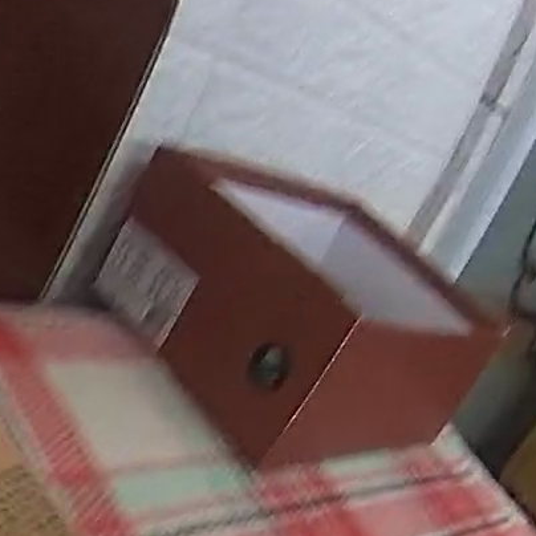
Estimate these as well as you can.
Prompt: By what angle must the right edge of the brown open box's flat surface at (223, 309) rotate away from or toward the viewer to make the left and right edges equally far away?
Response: Turn it away from the viewer by 35°

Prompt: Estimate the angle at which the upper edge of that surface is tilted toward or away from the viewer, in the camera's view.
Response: Away from the viewer by 2°

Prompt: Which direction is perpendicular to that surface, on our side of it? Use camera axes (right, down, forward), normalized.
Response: x=-0.53, y=-0.06, z=-0.85

